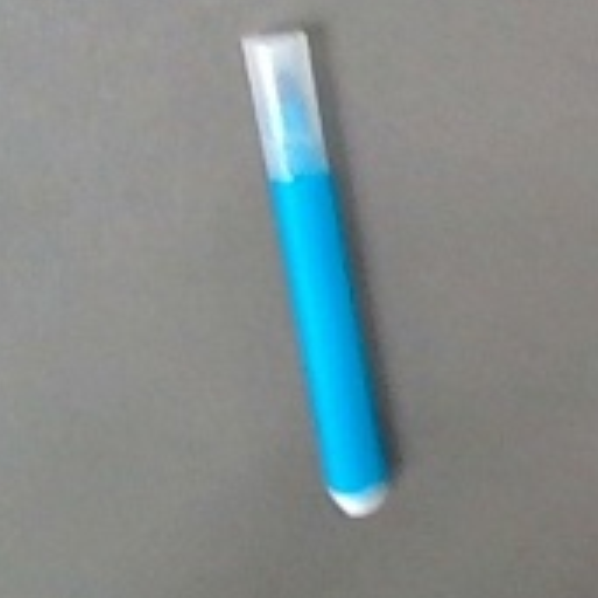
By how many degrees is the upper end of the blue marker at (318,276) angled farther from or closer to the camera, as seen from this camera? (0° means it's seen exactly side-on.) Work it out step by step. Ends: upper (274,34); lower (362,514)
Axis, lower to upper (right, down, forward): [-0.17, -0.93, -0.33]
Result: 19 degrees closer
